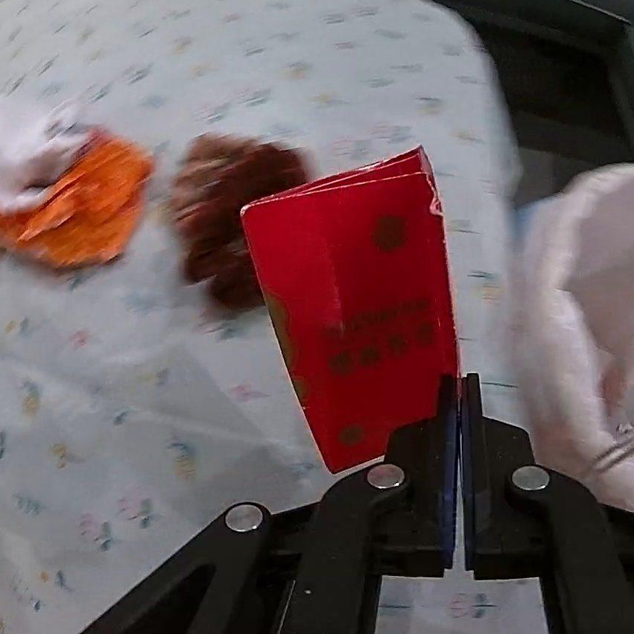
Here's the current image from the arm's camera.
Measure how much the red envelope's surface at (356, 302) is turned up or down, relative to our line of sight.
down by 23 degrees

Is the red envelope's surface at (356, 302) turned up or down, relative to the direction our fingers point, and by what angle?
down by 4 degrees

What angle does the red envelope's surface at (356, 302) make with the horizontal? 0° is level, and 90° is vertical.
42 degrees

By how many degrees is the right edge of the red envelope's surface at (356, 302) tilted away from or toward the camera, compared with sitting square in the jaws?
away from the camera by 12 degrees

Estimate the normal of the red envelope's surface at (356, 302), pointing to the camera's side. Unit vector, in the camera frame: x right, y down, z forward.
[-0.06, 0.42, -0.90]

